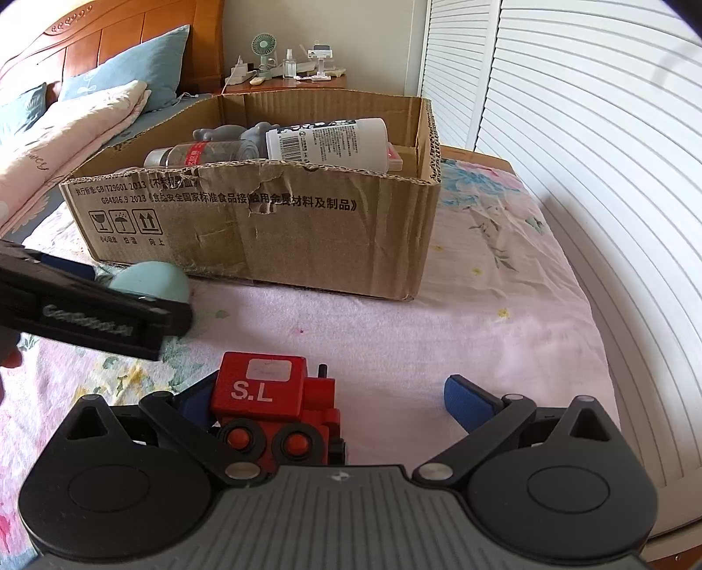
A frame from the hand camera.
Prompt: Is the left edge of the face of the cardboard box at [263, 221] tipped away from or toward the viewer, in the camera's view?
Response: Away.

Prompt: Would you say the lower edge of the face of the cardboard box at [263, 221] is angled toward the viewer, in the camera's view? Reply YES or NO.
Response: NO

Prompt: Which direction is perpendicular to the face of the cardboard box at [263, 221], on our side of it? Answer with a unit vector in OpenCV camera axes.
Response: [-0.16, 0.67, -0.72]

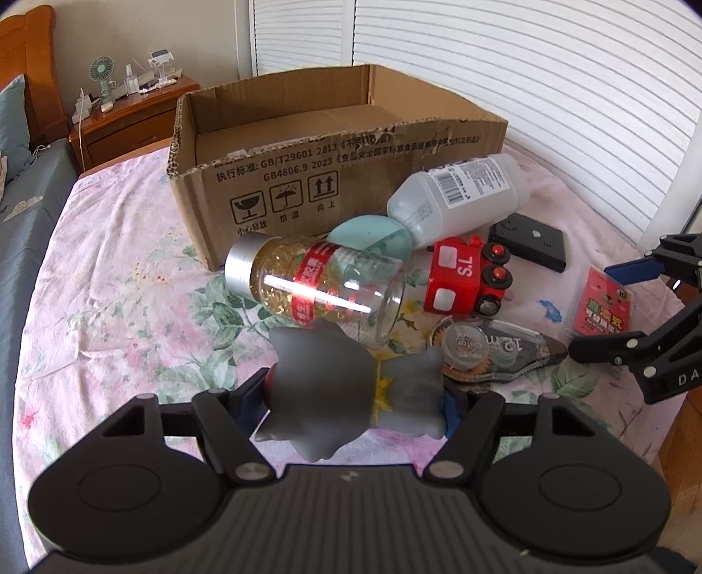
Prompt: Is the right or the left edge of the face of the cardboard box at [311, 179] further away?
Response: Right.

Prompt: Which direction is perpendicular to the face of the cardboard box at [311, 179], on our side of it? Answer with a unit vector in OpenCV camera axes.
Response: [0.43, 0.69, -0.58]

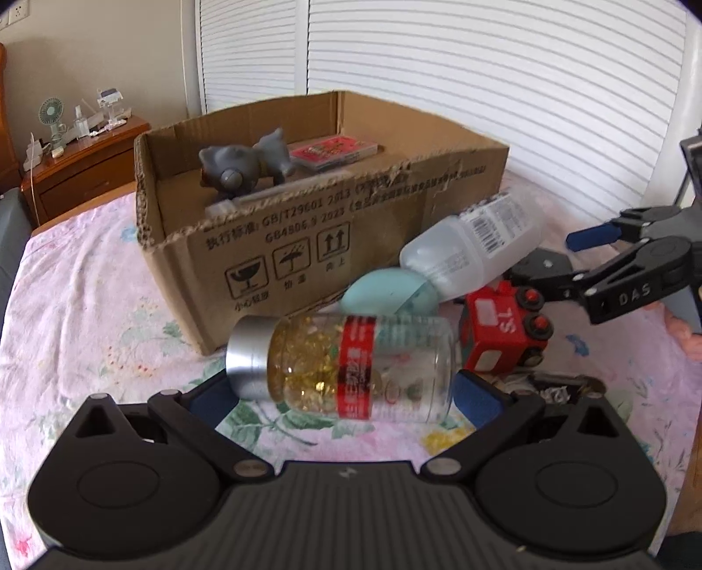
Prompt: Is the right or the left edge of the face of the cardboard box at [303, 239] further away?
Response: Right.

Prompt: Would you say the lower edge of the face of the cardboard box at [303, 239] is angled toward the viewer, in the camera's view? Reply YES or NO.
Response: NO

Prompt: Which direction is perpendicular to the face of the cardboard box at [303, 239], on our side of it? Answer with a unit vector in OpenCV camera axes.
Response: [0.58, 0.57, -0.58]

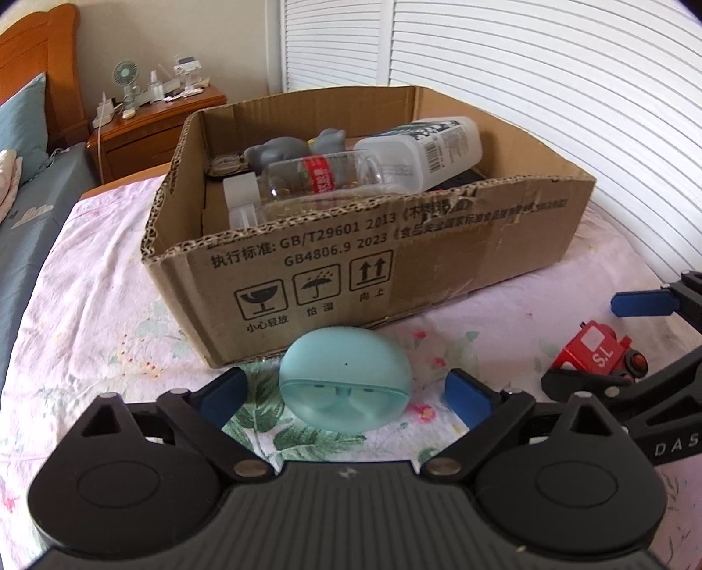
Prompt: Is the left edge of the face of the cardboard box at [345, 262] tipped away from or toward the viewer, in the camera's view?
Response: Toward.

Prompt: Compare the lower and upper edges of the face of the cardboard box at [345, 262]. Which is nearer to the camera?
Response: Upper.

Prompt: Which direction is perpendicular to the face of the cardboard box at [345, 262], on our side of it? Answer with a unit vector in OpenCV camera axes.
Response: [0.35, 0.66, -0.66]

